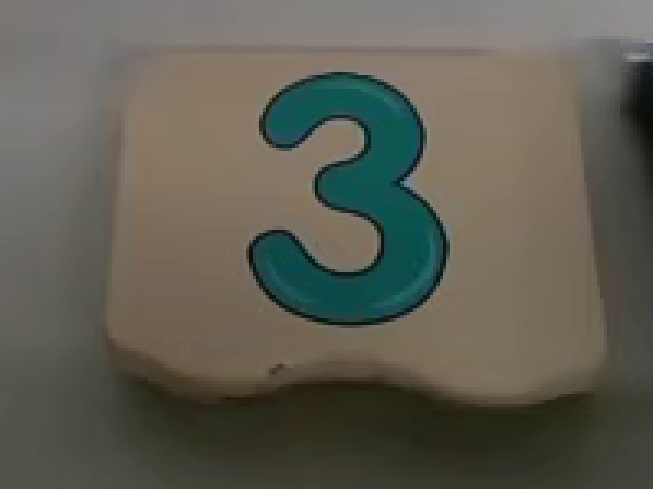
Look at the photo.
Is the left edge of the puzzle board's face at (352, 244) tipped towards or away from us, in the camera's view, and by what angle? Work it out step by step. Normal (right, down, forward): x=0.03, y=-0.44, z=-0.90
Result: Towards by 3 degrees.
